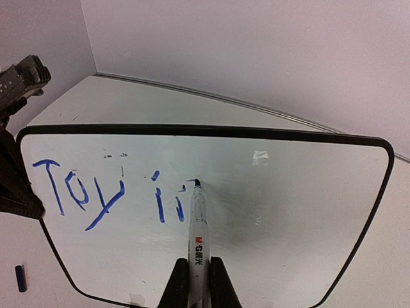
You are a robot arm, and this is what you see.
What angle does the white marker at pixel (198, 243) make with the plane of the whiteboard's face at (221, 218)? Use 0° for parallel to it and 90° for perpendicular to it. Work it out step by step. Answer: Ends: lower (199, 307); upper (198, 179)
Axis, upper to lower (right, down, forward): x=0.03, y=0.49, z=-0.87
Other normal: x=-0.04, y=0.37, z=-0.93
Result: 81°
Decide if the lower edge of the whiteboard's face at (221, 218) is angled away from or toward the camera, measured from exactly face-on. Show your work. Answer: Normal (right, down, forward): x=-0.04, y=0.37, z=-0.93
Result: away from the camera
